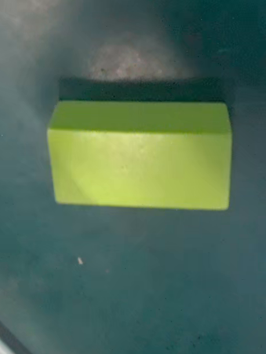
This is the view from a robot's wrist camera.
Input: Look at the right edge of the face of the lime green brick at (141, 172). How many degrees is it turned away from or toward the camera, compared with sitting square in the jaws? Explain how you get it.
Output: Normal (right, down, forward): [-0.09, 0.67, -0.74]
Line between the fingertips: [1.00, -0.01, 0.01]
Result: 6° toward
